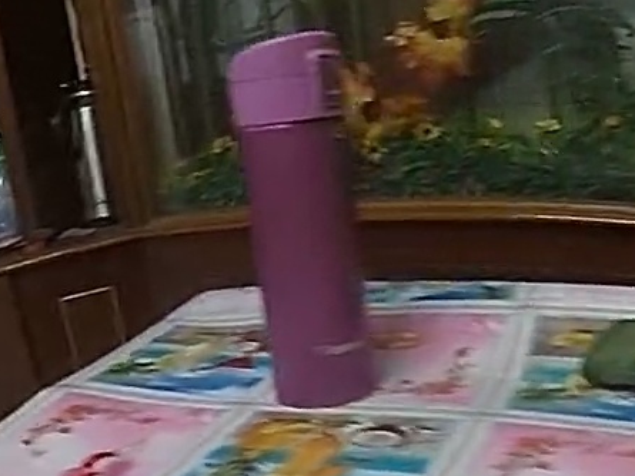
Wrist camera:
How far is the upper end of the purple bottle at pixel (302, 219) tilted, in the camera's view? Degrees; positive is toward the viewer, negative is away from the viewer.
11
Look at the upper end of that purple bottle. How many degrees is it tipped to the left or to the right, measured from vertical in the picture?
8° left.
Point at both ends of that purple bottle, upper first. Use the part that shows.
(276, 35) and (325, 406)
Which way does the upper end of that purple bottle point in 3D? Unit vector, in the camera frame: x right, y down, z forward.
x=-0.11, y=-0.97, z=-0.20
